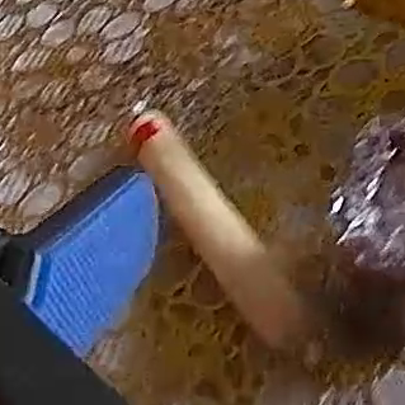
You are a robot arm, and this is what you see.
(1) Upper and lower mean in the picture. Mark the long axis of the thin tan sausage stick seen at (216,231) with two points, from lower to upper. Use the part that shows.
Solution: (301,347) and (136,113)
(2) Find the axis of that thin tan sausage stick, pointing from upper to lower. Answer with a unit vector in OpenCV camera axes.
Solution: x=0.42, y=0.61, z=-0.67
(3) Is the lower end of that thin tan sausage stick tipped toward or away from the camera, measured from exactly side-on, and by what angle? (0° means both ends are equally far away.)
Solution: Toward by 41°.
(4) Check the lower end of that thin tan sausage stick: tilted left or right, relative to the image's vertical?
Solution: Right.
